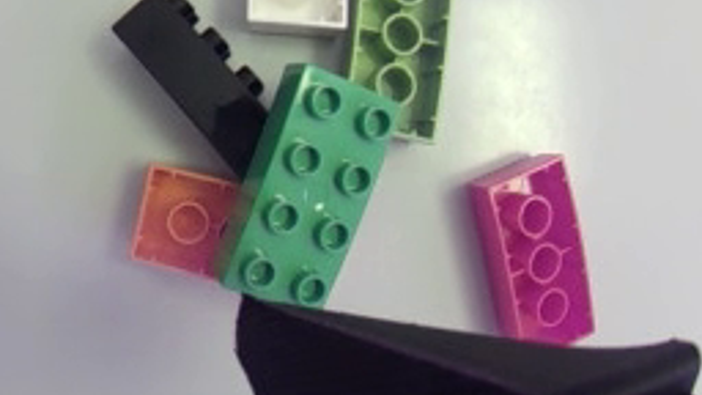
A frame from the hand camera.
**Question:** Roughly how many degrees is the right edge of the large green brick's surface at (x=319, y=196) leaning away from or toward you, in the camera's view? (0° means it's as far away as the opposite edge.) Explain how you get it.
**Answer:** Normal (right, down, forward): (0.35, 0.19, -0.92)
Result: away from me by 18 deg

